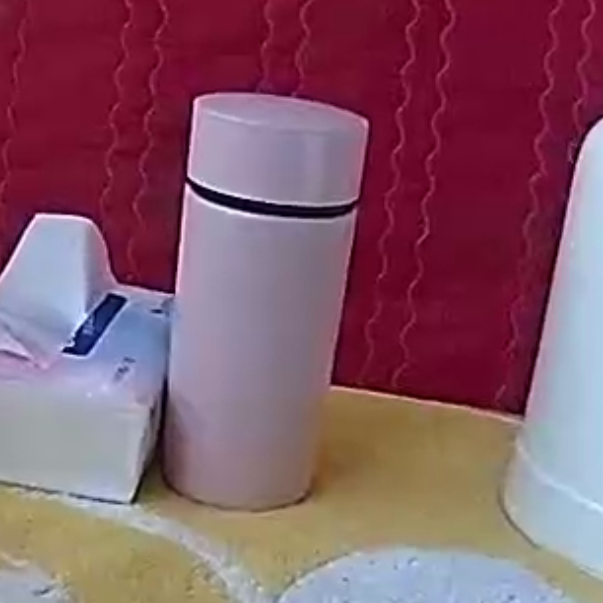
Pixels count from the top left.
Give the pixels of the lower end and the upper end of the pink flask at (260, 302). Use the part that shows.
(243, 511) and (275, 95)

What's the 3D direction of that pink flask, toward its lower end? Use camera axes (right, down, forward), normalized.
x=-0.09, y=0.93, z=0.35

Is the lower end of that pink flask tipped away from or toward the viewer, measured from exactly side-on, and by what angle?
21 deg away

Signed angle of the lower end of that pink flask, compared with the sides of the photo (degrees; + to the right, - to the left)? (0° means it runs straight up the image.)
-4

